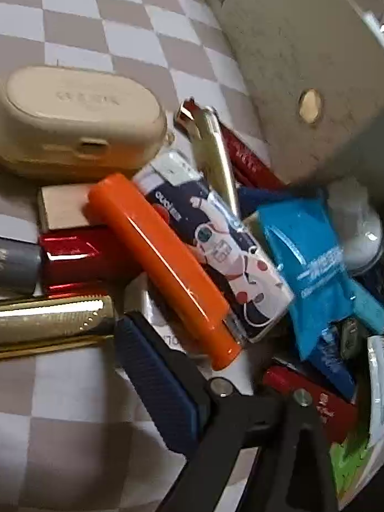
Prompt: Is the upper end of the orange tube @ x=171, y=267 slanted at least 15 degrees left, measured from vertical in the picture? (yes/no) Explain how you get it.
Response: Ends: upper x=101, y=179; lower x=233, y=361
Result: yes

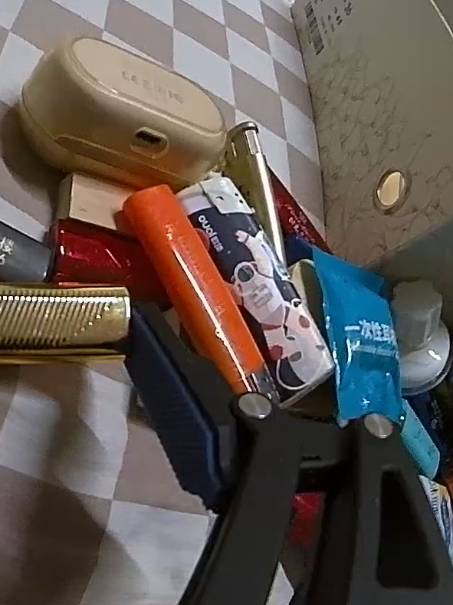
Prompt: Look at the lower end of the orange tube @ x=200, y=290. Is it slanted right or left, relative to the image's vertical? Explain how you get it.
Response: Ends: lower x=255, y=394; upper x=139, y=188
Result: right

